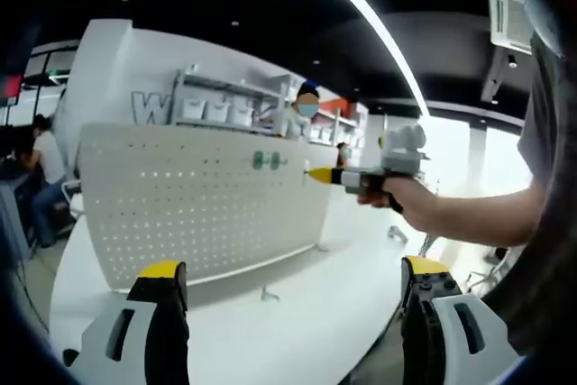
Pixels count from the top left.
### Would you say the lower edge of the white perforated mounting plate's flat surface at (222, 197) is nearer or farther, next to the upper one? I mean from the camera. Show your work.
Normal (right, down, forward): (0.66, 0.28, -0.69)
Result: Farther.

